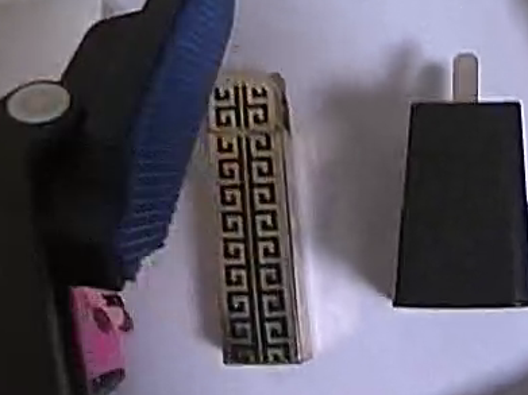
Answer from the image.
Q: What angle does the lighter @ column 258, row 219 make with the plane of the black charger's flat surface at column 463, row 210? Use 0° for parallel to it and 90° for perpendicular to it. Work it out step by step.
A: Ends: upper column 248, row 71; lower column 271, row 364
Axis, lower to upper (right, down, forward): (-0.06, -0.99, 0.11)
Other normal: (-0.20, -0.16, -0.97)
Result: 4°
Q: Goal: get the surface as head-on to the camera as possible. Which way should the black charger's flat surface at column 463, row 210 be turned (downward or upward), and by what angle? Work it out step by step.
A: Normal (right, down, forward): (-0.20, -0.16, -0.97)
Result: turn it 8° downward
